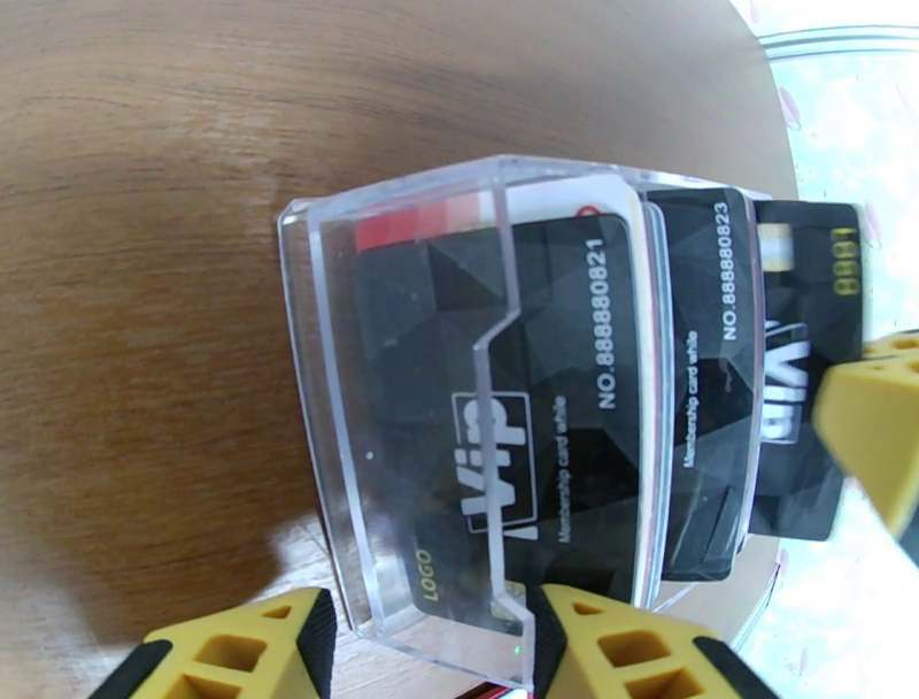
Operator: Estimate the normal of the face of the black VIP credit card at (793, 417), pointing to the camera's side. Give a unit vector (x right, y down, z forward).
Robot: x=-0.46, y=0.19, z=-0.87
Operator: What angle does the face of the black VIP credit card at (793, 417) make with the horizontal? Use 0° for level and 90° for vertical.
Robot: 66 degrees
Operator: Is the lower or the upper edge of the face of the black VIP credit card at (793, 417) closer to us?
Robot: the upper edge
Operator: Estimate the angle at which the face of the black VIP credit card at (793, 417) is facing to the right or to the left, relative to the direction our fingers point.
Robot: to the left by 30 degrees
